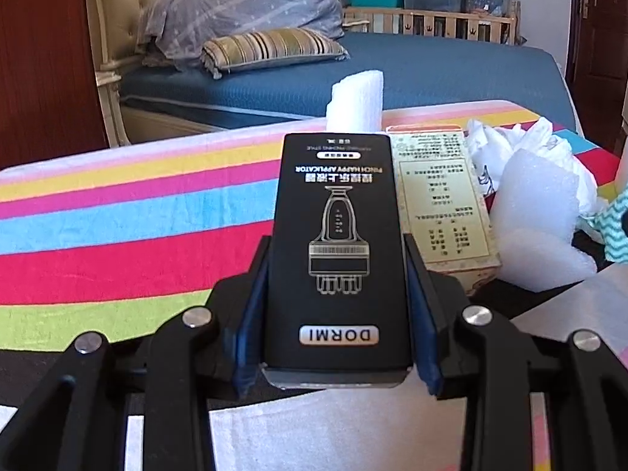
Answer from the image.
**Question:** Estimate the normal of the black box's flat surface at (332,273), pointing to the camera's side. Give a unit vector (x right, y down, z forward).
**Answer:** [0.01, -0.48, -0.88]

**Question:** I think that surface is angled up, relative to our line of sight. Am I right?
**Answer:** Yes.

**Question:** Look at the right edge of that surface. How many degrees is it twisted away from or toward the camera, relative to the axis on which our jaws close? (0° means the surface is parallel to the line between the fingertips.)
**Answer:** Away by 3°.

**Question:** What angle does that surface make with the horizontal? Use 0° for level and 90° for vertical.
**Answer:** 25°.

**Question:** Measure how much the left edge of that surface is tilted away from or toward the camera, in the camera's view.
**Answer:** Toward by 3°.

